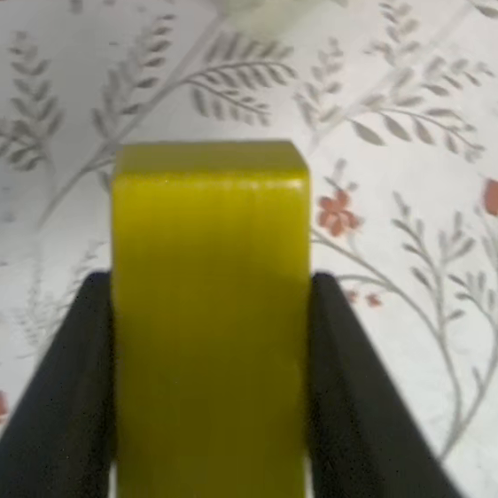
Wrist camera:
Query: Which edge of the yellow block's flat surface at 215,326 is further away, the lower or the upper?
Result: The lower edge.
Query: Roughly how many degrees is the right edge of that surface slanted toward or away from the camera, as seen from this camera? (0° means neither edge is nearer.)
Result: 1° away from the camera.
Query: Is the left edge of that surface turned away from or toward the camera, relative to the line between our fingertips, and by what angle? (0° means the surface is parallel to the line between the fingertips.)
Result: 0°.
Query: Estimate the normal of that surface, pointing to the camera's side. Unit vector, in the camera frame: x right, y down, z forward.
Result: (0.07, 0.44, -0.90)
